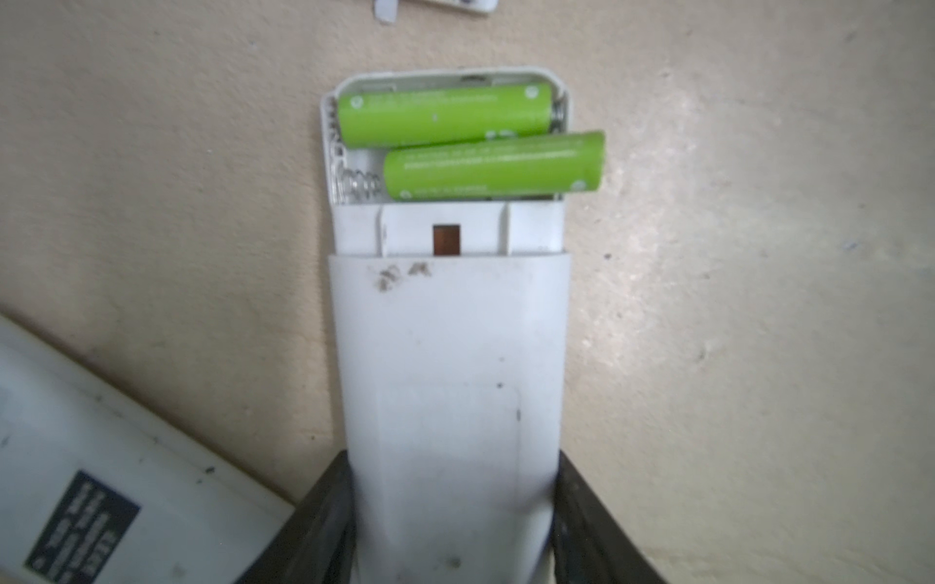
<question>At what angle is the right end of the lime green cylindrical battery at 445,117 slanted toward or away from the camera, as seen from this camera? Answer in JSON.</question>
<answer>{"direction": "toward", "degrees": 2}</answer>
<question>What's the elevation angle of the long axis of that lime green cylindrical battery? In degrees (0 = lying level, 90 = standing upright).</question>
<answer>2°</answer>
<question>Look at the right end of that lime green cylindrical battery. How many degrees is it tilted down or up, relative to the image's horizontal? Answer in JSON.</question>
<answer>{"direction": "up", "degrees": 6}</answer>
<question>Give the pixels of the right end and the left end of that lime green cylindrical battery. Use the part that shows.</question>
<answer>552,107 and 339,128</answer>
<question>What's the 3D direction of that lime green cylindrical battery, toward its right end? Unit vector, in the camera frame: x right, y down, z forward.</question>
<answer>[1.00, -0.06, -0.01]</answer>
